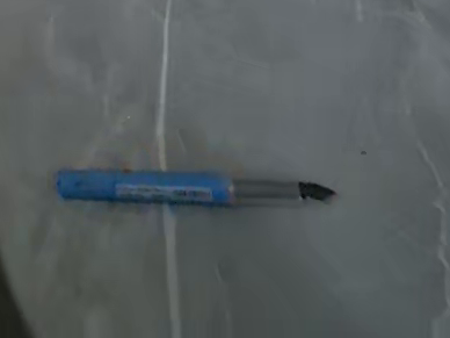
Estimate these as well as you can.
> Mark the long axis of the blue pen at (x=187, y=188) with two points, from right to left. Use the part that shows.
(x=334, y=193) and (x=55, y=183)
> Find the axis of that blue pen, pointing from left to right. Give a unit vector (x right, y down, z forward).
x=0.99, y=-0.10, z=-0.03
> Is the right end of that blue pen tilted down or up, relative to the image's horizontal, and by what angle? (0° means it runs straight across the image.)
2 degrees down.
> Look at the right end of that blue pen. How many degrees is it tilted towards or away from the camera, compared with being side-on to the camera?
4 degrees towards.
